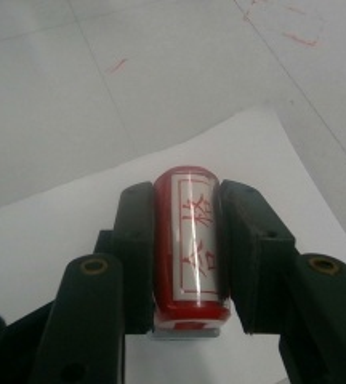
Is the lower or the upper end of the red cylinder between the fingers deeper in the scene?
Upper
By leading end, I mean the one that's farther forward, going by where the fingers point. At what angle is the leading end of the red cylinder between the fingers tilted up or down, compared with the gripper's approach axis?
46° up
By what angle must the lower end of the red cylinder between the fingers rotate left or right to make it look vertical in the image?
Turn it 3° left
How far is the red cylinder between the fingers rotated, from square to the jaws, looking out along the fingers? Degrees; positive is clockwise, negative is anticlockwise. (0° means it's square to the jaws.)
-2
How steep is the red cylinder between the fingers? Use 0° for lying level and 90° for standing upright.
0°
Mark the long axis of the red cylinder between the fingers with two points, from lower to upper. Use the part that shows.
(192,330) and (183,167)
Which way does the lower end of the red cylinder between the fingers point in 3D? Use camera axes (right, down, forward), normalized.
(0.04, 0.90, -0.43)
